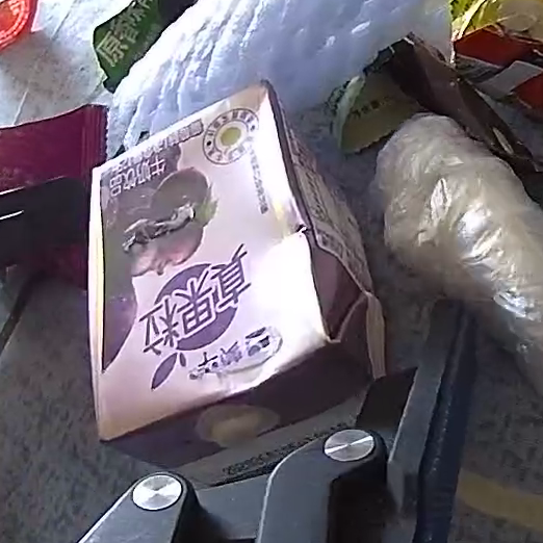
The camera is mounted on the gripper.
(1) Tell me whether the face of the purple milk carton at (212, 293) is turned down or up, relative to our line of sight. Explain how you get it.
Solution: Normal (right, down, forward): [-0.40, -0.50, -0.77]
Result: up
